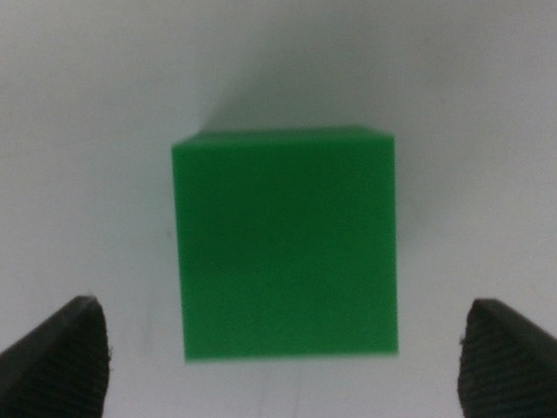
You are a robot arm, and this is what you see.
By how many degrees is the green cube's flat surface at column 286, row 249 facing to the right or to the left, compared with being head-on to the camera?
0°
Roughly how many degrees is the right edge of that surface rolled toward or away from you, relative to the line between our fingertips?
3° toward
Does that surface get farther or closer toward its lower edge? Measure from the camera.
farther
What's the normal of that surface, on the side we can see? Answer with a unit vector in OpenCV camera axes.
(-0.02, 0.19, -0.98)
